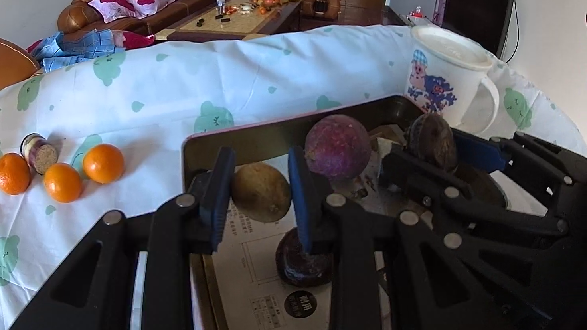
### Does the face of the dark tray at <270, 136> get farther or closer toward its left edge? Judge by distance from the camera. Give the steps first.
Normal (right, down, forward): [0.35, 0.79, -0.50]
Result: Closer

